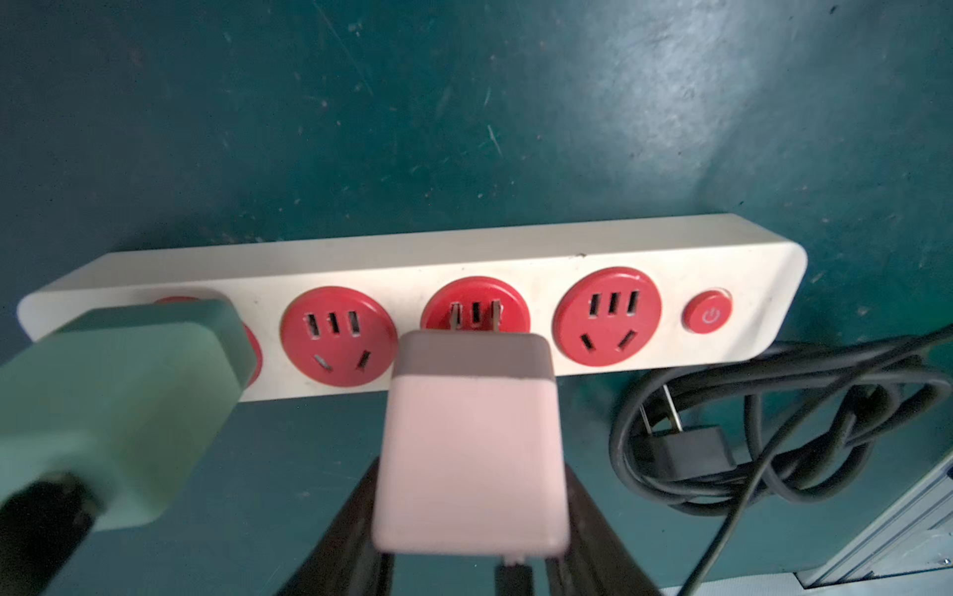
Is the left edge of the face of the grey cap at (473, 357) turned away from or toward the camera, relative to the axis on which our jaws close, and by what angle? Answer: Toward by 1 degree.
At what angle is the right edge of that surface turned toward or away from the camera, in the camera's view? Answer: Away by 1 degree.
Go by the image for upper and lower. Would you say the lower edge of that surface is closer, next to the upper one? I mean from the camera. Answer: Yep.
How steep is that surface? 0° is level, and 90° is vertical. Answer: 80 degrees.
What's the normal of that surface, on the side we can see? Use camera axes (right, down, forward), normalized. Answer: [0.02, -0.71, -0.70]
